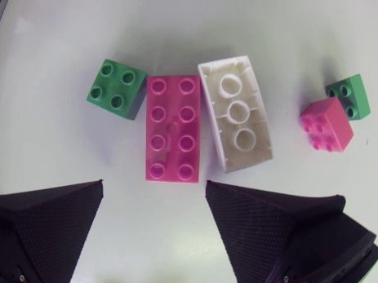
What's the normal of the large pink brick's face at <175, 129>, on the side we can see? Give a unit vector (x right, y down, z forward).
x=0.01, y=0.02, z=-1.00

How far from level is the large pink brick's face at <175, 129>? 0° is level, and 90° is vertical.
2 deg.

